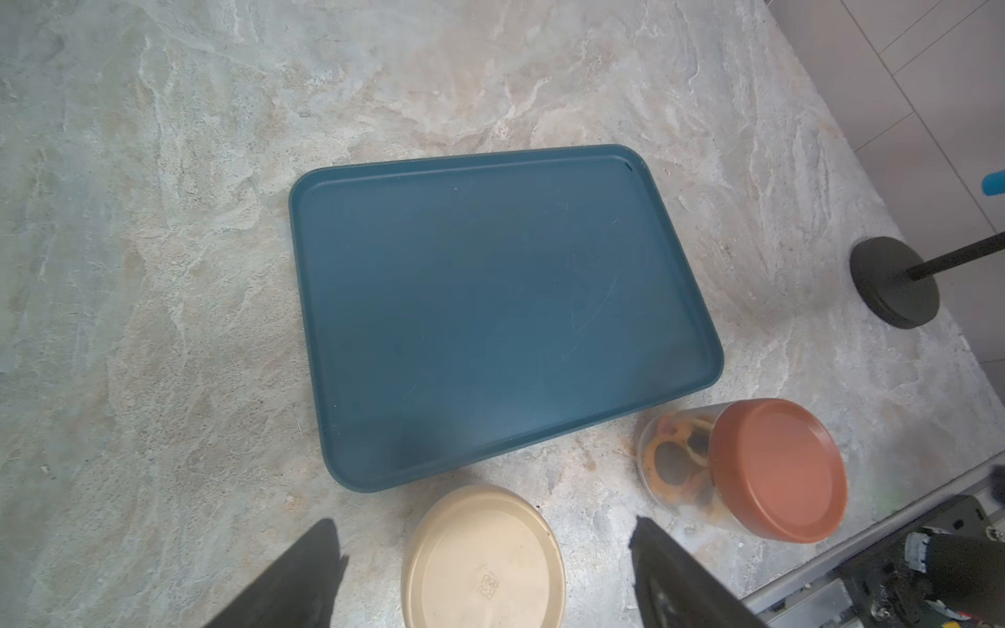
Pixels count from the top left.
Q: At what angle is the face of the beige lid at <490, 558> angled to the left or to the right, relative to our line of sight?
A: 12° to the right
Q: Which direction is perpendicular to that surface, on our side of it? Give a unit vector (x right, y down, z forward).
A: x=0.24, y=-0.31, z=-0.92
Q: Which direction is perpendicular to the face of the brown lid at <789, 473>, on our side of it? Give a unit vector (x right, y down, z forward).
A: x=0.25, y=-0.29, z=-0.92
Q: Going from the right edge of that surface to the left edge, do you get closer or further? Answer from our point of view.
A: closer
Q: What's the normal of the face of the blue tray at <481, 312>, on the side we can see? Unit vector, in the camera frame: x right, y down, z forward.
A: x=0.23, y=-0.32, z=-0.92
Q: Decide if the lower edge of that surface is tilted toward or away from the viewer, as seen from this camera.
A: toward the viewer
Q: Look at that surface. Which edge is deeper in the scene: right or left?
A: the right edge
